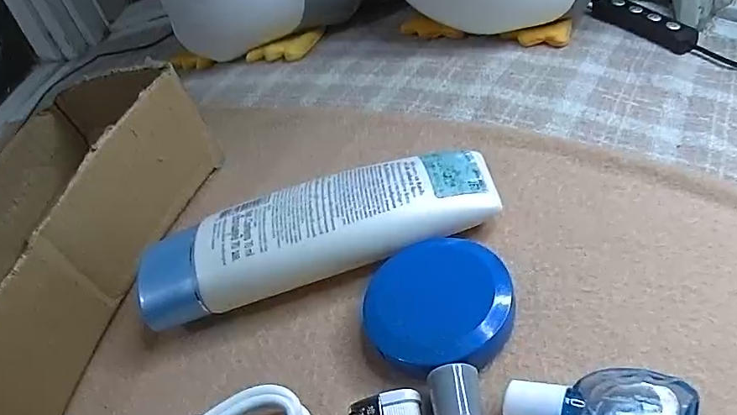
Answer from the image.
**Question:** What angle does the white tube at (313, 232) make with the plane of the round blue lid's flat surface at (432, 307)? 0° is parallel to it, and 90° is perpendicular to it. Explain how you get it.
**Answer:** Ends: right (495, 179); left (137, 301)
Axis, left to right (right, down, forward): [0.96, -0.29, -0.05]
Other normal: [-0.29, -0.65, -0.70]
Result: 3°

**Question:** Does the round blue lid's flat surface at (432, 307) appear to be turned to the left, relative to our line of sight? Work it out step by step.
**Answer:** Normal (right, down, forward): [-0.29, -0.65, -0.70]
Result: yes

